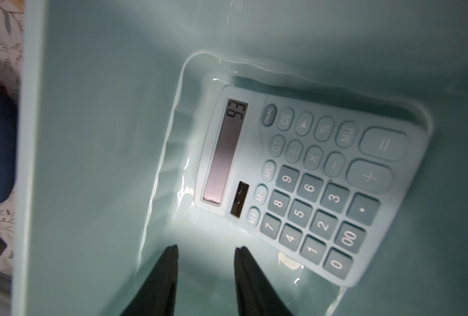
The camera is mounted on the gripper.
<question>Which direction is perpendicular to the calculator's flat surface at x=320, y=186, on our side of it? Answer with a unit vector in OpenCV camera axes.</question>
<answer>(-0.42, 0.01, -0.91)</answer>
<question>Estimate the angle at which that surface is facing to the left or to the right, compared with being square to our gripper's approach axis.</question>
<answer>left by 36°</answer>
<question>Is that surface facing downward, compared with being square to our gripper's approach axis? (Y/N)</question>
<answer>N</answer>
